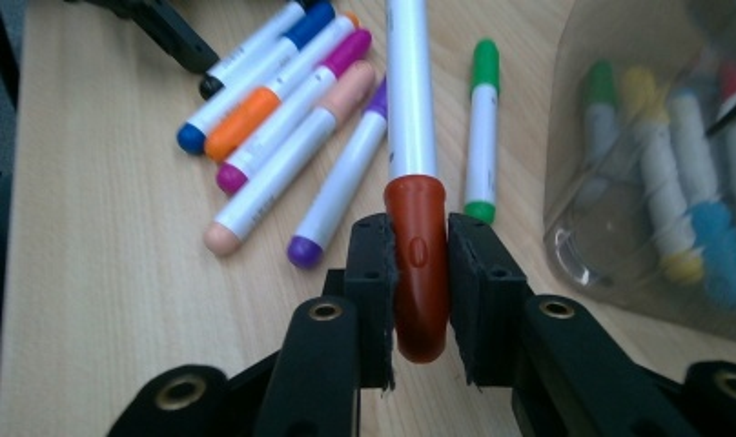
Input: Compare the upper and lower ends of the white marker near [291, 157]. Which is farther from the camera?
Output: upper
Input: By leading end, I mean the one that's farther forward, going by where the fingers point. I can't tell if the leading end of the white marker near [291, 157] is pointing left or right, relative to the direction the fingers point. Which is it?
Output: right
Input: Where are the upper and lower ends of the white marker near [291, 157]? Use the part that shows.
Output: [370, 66] and [211, 251]
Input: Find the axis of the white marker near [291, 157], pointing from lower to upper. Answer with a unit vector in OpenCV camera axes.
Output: x=0.49, y=-0.75, z=0.45
